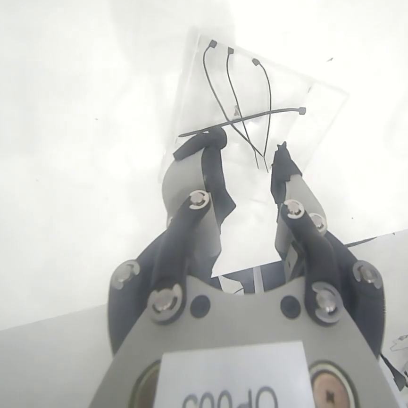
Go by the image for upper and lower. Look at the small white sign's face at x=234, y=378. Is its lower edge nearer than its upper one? yes
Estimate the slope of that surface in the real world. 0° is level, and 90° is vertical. 89°
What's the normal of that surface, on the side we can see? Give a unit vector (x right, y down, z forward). x=-0.12, y=-0.73, z=-0.67
